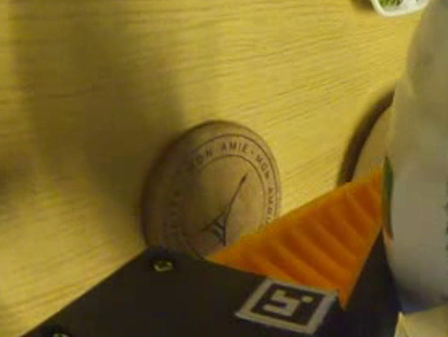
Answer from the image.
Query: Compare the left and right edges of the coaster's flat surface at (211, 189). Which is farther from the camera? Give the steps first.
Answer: Normal (right, down, forward): x=0.80, y=0.12, z=-0.58
Result: The right edge
